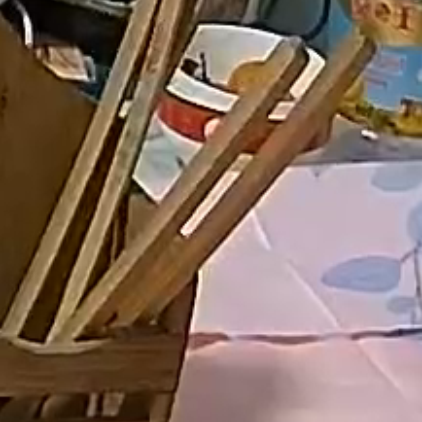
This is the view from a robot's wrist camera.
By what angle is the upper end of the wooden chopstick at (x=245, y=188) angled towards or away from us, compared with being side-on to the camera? towards us by 34°
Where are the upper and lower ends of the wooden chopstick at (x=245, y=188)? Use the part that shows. (x=373, y=41) and (x=108, y=328)
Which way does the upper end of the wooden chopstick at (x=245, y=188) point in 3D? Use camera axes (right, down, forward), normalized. [0.59, -0.57, -0.57]
